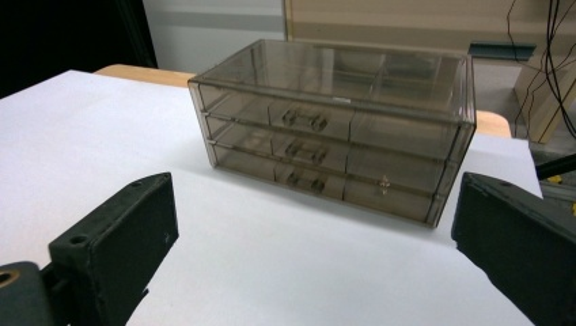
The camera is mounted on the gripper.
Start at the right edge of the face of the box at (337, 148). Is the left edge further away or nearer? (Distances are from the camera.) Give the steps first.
Normal (right, down, forward): (-0.42, 0.57, -0.70)
Result: Further away.

